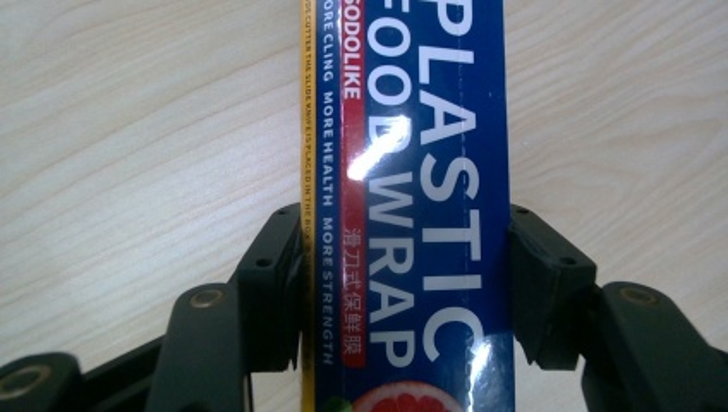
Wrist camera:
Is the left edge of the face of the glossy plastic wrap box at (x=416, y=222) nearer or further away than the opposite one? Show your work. Normal (right, down, forward): (0.12, -0.13, -0.98)
Result: Nearer
